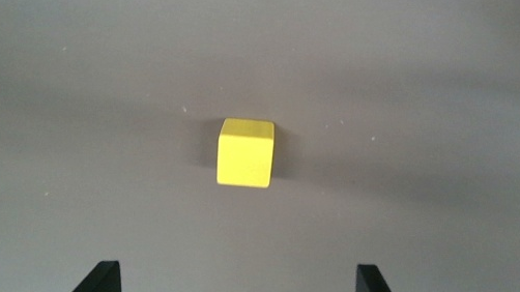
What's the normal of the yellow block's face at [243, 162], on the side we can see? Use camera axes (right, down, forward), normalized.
x=0.00, y=0.37, z=-0.93
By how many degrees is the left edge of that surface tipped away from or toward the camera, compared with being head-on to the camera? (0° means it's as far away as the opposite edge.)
2° away
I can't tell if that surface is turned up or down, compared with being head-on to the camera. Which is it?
down
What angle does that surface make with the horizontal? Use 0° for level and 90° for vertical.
4°
